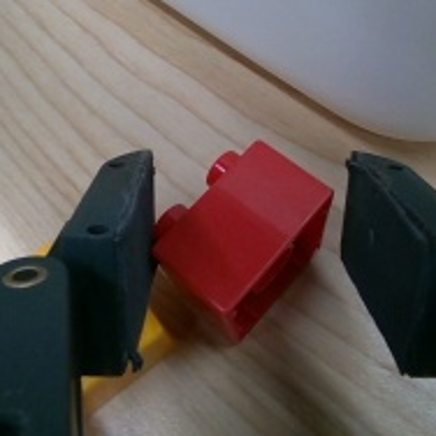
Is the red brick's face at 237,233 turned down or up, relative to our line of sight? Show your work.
Normal (right, down, forward): x=-0.11, y=-0.42, z=-0.90
Result: up
